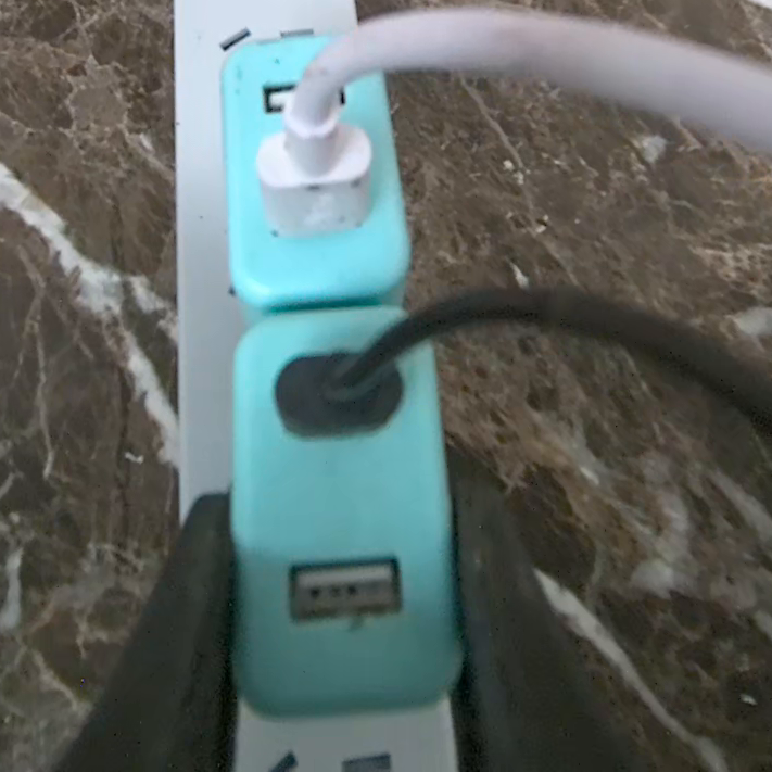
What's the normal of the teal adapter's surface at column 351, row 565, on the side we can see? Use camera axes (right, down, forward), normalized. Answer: x=0.05, y=0.05, z=-1.00
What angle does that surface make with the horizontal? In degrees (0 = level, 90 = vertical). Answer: 10 degrees
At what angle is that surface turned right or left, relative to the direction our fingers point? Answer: 0 degrees
